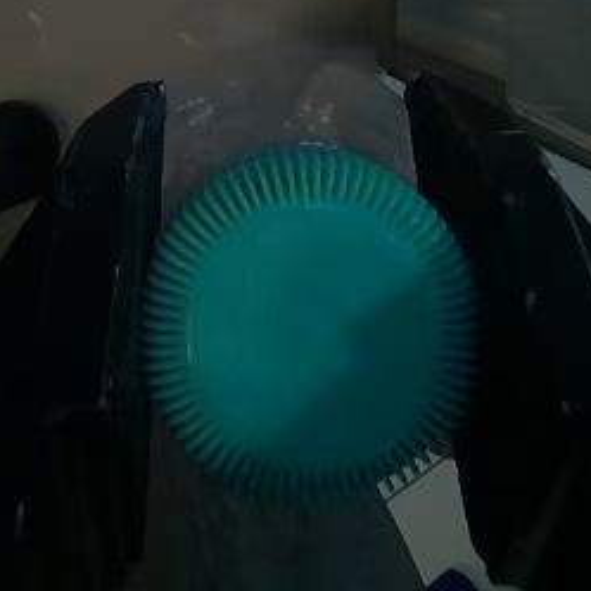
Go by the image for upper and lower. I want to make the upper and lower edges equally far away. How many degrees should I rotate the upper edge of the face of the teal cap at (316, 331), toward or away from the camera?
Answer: Turn it away from the camera by 14°.
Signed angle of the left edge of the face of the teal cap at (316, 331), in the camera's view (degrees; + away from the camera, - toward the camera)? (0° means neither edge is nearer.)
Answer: -6
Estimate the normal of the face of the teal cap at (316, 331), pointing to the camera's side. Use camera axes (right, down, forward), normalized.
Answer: x=0.08, y=0.20, z=-0.98
